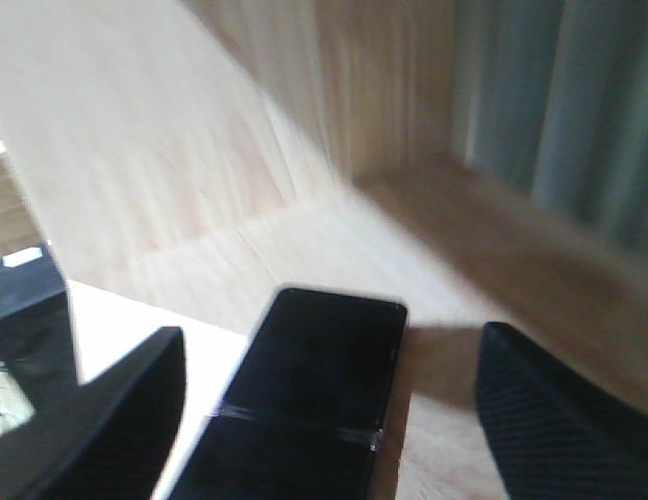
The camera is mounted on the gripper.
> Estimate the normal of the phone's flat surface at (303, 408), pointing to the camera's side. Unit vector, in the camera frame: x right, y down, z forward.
[-0.11, -0.80, -0.58]
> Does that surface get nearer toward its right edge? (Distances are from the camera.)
yes
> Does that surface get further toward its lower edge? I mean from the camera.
no
